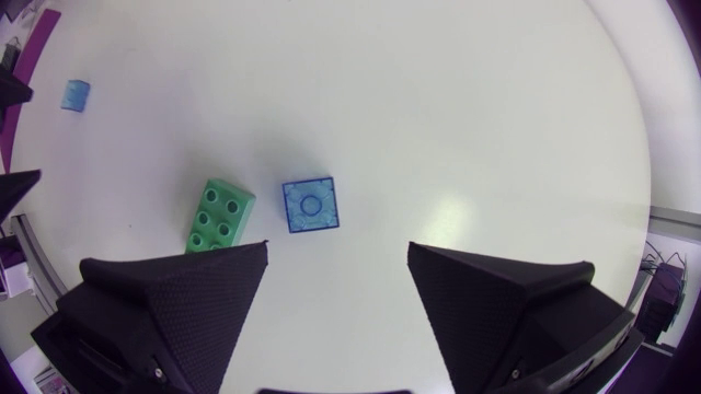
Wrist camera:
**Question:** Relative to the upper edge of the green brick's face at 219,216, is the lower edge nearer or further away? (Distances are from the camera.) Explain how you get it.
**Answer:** Normal (right, down, forward): x=0.15, y=0.10, z=-0.98
Result: Further away.

